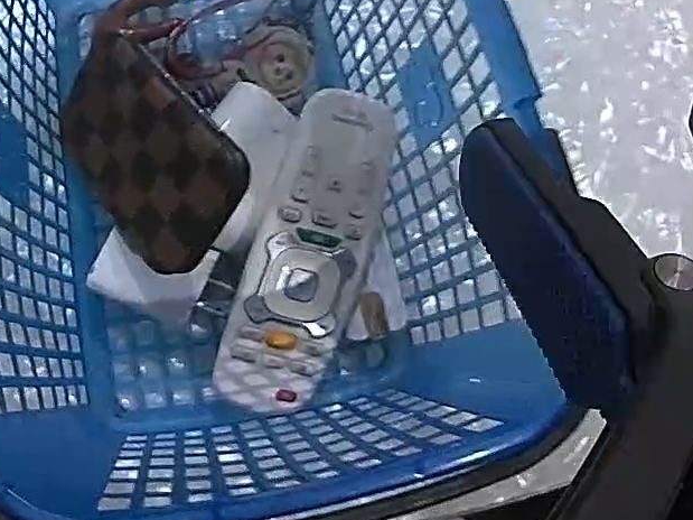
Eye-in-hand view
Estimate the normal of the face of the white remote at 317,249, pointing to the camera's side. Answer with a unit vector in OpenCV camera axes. (0.26, 0.07, -0.96)
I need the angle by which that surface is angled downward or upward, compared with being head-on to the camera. Downward by 4 degrees.
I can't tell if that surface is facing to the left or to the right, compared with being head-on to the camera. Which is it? To the right.
